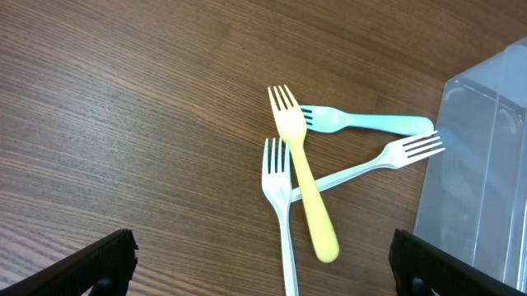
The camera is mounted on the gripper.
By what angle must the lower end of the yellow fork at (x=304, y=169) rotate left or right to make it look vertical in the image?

Turn it 16° left

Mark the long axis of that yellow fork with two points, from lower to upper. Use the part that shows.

(x=330, y=261) and (x=279, y=83)

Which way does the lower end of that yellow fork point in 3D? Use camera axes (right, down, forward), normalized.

(0.27, 0.96, -0.05)

